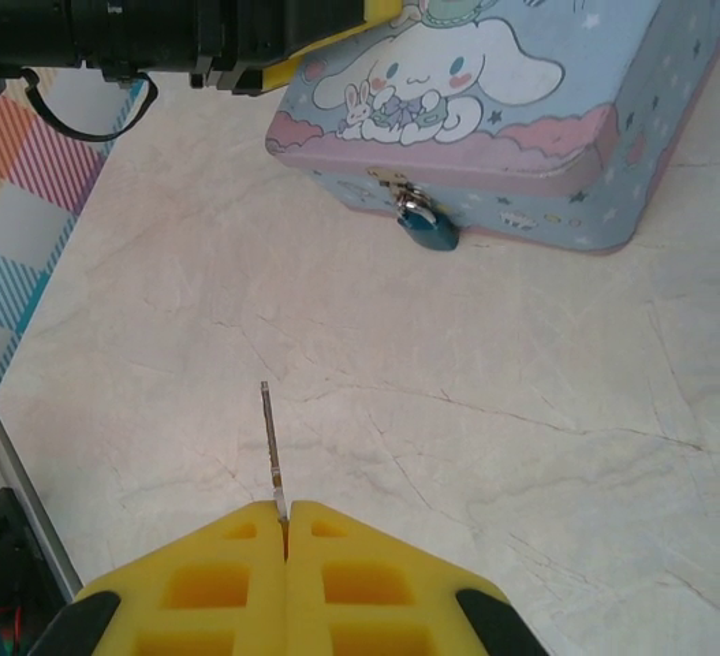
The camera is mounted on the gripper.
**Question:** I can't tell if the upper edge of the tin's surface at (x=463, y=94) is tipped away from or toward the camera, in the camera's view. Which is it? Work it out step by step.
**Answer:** Normal (right, down, forward): (-0.56, -0.29, -0.78)
Result: Away.

